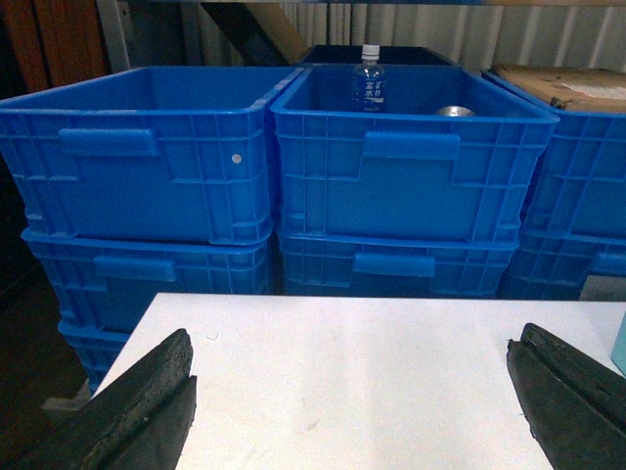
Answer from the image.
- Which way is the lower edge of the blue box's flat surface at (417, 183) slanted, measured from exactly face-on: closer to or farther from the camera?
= farther from the camera
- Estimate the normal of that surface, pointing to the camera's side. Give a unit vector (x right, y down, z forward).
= x=-0.09, y=0.53, z=-0.84
